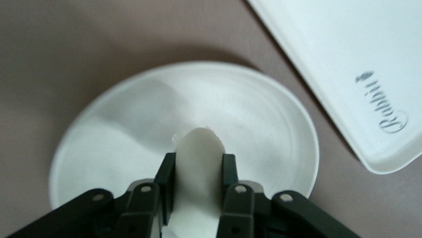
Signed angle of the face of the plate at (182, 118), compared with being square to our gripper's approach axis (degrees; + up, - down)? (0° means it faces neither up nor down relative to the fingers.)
-17
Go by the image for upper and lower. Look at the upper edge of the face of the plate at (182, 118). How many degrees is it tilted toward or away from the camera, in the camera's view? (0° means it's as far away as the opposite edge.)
Toward by 30 degrees.
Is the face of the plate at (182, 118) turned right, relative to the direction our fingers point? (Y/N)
Y
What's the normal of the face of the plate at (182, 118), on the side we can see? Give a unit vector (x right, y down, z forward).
[0.19, 0.50, -0.85]
